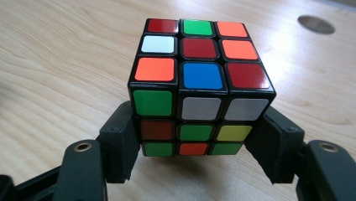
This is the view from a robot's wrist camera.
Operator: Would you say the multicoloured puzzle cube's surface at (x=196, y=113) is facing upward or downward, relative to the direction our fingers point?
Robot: down
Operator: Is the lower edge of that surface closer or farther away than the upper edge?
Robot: farther away
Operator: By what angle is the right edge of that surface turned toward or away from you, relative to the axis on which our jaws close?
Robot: 0 deg
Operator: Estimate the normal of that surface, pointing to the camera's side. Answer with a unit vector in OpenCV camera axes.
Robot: [0.00, 0.70, -0.71]
